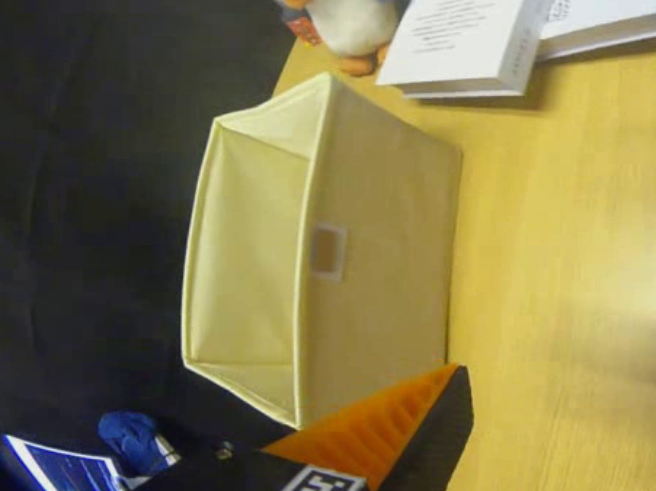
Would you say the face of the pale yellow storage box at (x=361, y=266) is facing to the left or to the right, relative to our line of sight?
to the right

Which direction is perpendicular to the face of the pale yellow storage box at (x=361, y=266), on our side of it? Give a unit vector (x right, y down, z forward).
[0.66, 0.04, -0.75]

